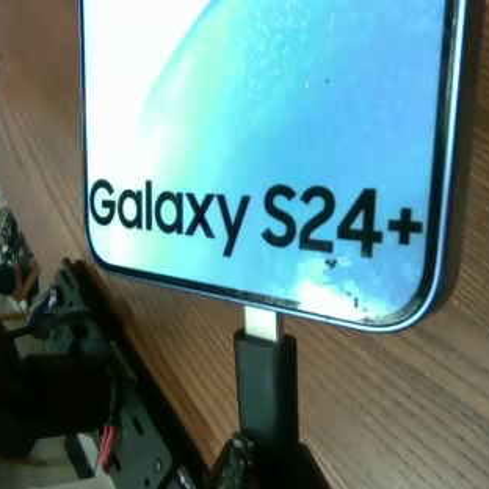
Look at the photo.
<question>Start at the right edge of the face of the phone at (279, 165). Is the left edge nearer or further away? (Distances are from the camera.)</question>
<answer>further away</answer>
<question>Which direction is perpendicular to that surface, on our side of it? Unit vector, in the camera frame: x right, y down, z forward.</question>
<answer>x=-0.63, y=0.04, z=-0.77</answer>
